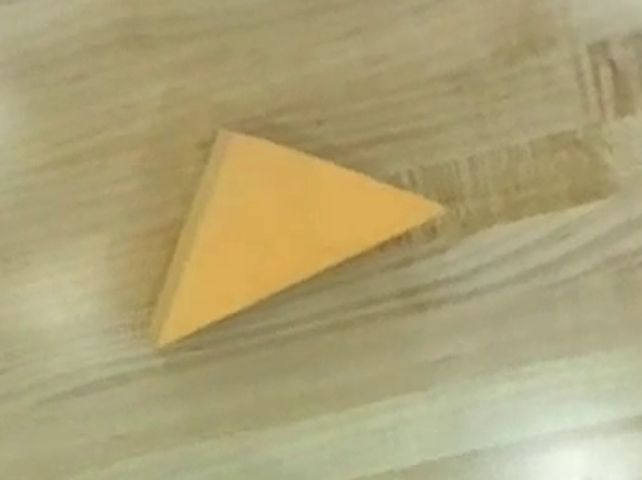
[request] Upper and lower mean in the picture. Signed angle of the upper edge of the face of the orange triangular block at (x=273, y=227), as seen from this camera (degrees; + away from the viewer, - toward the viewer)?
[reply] -6
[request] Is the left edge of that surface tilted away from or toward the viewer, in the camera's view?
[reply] Toward
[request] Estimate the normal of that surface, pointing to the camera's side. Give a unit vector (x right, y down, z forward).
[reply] (0.19, 0.11, -0.97)
